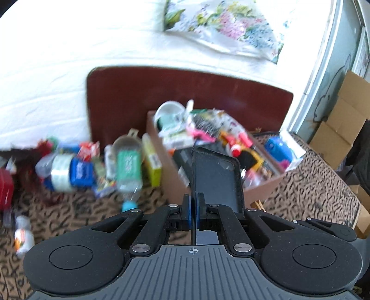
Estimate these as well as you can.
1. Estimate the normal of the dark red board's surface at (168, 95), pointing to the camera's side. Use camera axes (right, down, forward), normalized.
x=0.42, y=0.59, z=-0.69
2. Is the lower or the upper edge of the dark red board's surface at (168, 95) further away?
the lower edge
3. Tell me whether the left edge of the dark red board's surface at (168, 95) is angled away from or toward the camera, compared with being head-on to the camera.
toward
